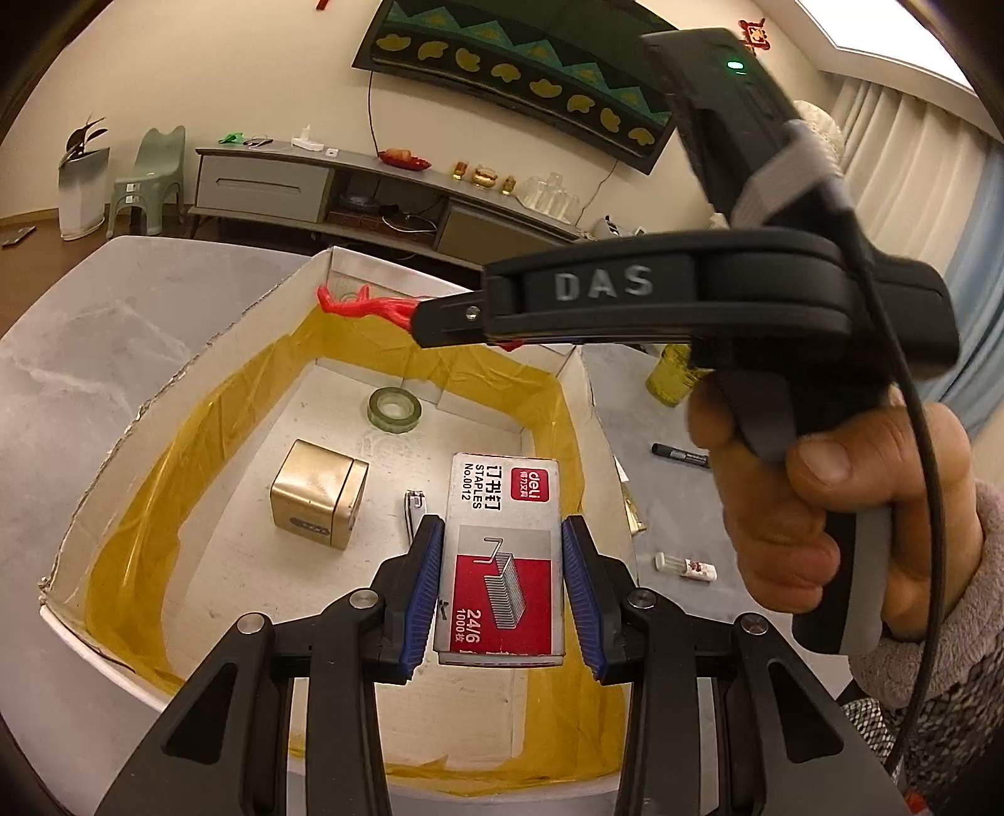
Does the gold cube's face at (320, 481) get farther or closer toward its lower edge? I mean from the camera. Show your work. Normal (right, down, forward): x=0.40, y=-0.69, z=-0.60
Result: closer
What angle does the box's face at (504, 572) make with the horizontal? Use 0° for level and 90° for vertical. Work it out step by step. Normal (right, down, forward): x=0.10, y=-0.60, z=-0.79
Up: x=0.38, y=-0.71, z=-0.59
Result: 21°
